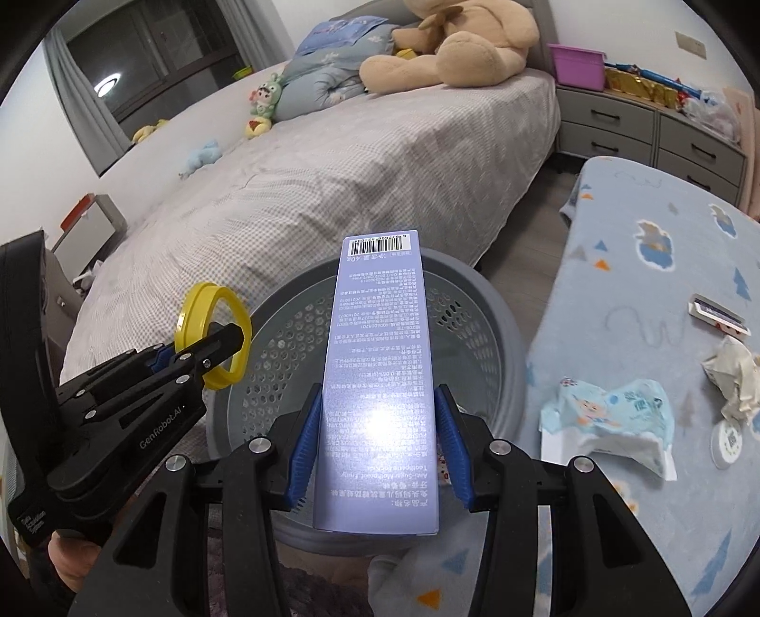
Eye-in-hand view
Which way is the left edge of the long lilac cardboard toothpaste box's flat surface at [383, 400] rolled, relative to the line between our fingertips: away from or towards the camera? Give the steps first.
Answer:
Normal (right, down, forward): (-0.15, -0.61, -0.78)
Line between the fingertips: (1.00, 0.00, 0.00)
Result: away
